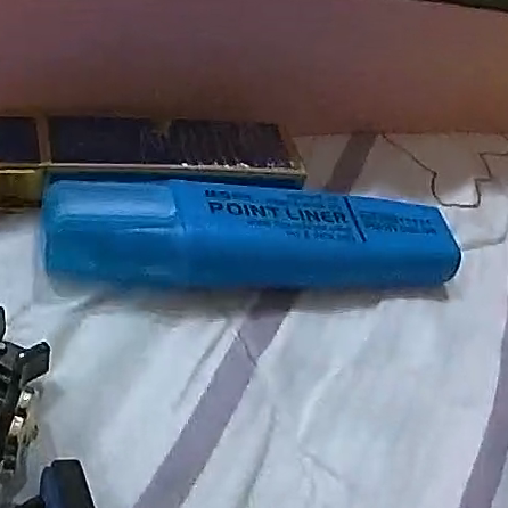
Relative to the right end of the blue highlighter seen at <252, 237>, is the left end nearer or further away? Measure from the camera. Nearer.
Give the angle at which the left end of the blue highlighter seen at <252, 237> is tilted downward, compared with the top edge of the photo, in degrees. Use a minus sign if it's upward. -3
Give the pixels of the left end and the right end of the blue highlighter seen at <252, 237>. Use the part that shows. <41, 229> and <460, 250>
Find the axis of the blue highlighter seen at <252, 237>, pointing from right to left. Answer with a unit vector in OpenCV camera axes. [-0.93, -0.03, -0.37]
